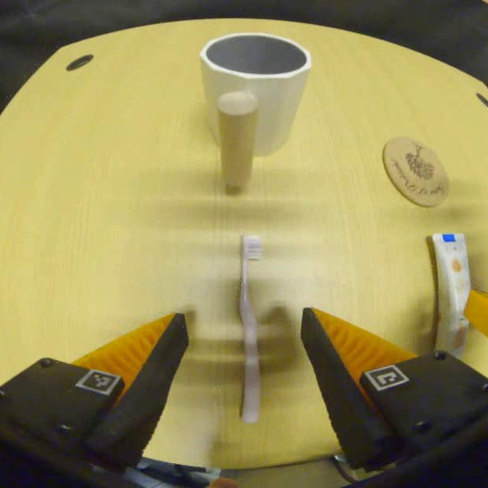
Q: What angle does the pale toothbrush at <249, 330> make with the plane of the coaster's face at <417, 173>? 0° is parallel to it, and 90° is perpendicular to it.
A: 2 deg
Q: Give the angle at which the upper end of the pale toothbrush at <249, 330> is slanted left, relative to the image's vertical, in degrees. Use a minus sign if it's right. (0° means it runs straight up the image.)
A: 3
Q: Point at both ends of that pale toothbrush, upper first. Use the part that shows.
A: <243, 235> and <253, 423>
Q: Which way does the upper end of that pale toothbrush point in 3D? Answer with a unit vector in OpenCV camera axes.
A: x=-0.06, y=-0.97, z=0.22
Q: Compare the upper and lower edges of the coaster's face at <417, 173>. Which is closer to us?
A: Lower
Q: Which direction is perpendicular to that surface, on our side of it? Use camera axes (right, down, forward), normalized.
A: x=0.04, y=-0.19, z=-0.98
